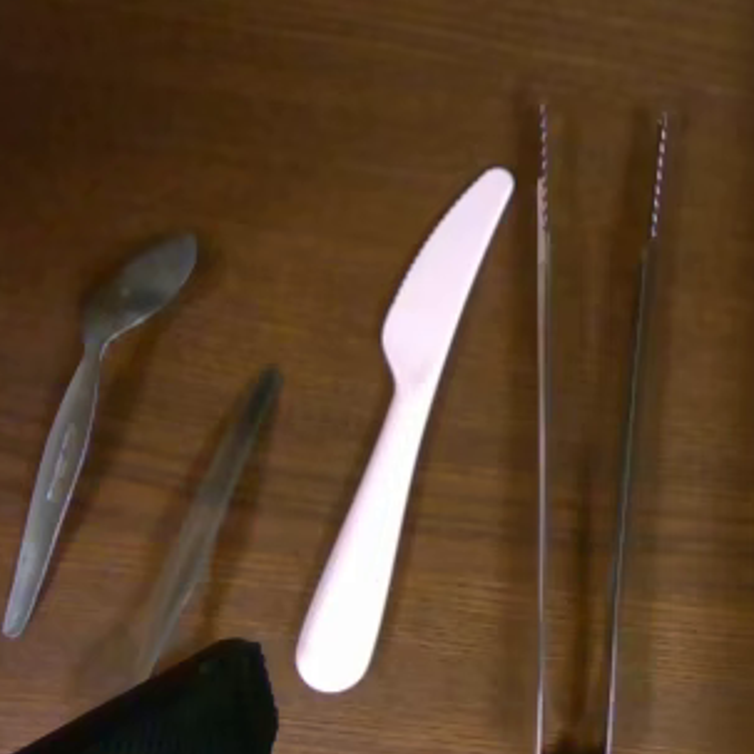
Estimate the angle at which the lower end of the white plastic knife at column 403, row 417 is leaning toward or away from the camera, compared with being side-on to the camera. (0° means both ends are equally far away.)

7 deg toward the camera.

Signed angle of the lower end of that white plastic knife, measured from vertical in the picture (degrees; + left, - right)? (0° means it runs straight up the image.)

16

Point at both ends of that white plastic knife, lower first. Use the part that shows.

column 327, row 691 and column 476, row 160

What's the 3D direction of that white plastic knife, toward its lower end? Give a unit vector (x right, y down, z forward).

[-0.27, 0.95, -0.16]

